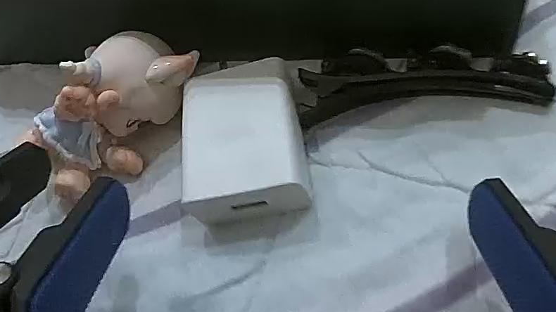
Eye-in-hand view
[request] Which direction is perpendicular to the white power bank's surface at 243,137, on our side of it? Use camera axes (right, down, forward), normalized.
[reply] (-0.24, -0.43, -0.87)
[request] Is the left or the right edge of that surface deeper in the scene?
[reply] The left edge
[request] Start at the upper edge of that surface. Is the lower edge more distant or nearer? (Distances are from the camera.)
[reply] Nearer
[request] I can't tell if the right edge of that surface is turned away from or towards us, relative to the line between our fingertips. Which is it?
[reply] Towards us
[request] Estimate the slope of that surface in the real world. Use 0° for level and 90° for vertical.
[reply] 1°
